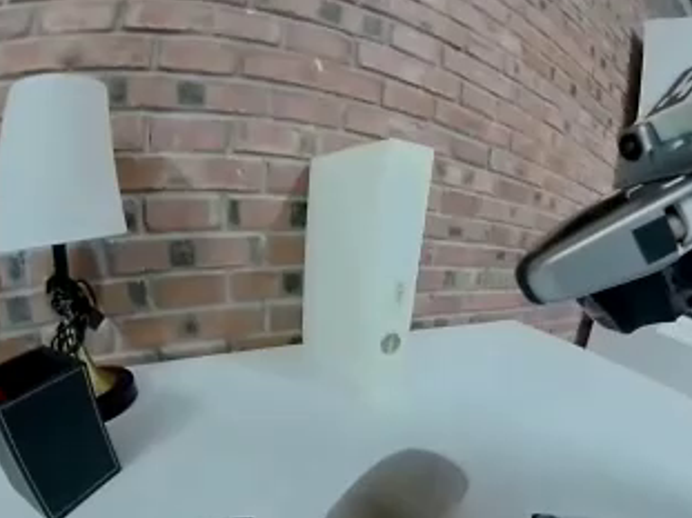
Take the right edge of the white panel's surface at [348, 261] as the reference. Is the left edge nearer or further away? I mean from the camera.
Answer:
Further away.
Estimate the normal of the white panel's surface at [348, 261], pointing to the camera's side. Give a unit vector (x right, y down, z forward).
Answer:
(-0.89, -0.02, -0.46)
